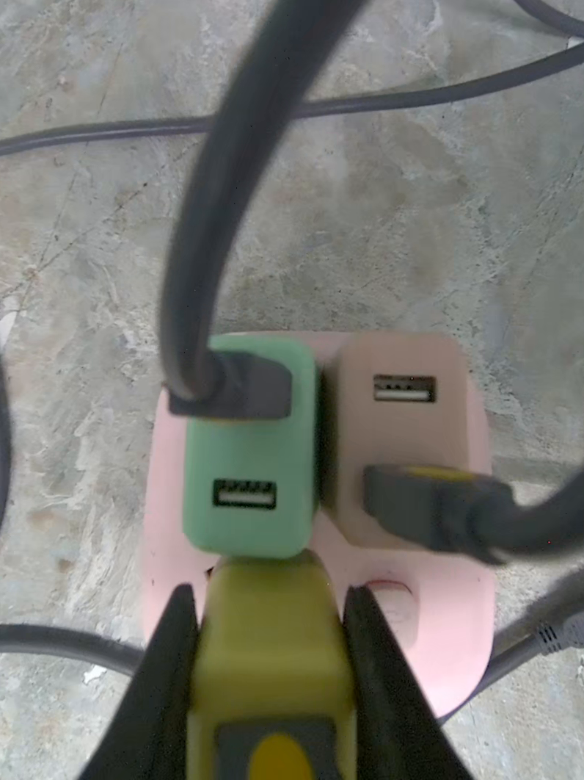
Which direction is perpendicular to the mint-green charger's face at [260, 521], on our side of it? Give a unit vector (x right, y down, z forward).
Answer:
[0.03, 0.05, -1.00]
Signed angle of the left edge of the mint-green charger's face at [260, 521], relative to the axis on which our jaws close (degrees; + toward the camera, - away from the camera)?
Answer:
-1
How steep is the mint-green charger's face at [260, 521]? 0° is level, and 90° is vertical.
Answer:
8°
